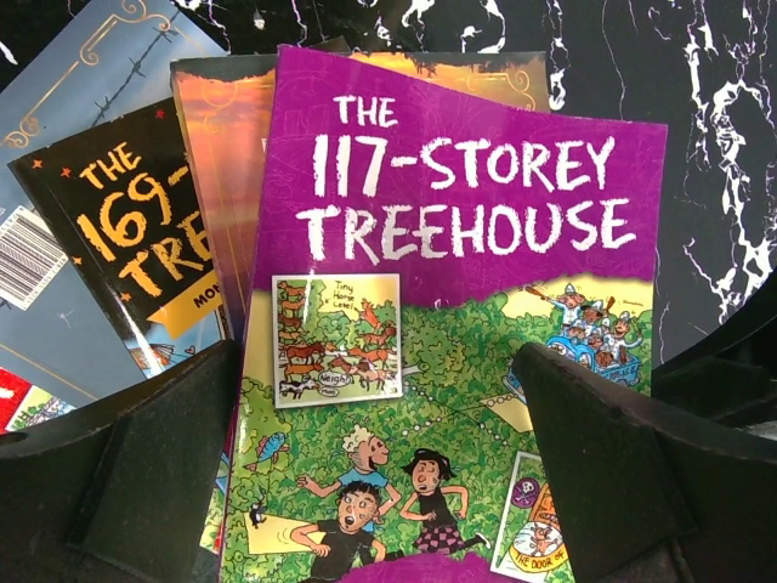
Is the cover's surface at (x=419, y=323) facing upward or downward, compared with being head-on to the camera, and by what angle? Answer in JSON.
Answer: {"direction": "down", "degrees": 4}
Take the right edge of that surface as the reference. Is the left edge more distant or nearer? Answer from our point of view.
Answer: Nearer.
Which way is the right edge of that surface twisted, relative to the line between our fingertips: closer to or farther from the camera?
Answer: Farther.
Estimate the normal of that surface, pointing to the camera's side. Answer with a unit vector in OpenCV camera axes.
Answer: x=0.19, y=-0.01, z=-0.98
